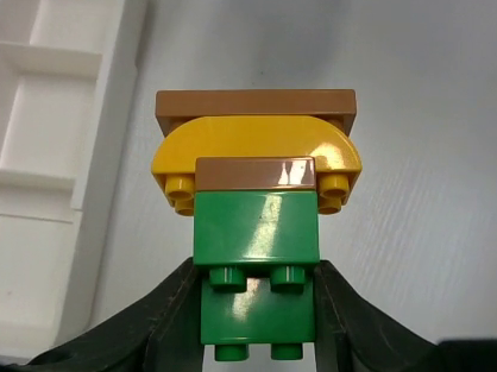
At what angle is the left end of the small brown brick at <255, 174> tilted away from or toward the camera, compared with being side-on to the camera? 3° away.
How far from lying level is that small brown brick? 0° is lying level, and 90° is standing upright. 1°.
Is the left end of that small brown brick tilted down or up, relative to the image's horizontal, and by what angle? 1° down.
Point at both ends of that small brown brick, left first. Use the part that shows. <195, 175> and <315, 174>
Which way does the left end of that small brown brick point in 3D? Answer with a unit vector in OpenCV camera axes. [-1.00, 0.02, 0.07]
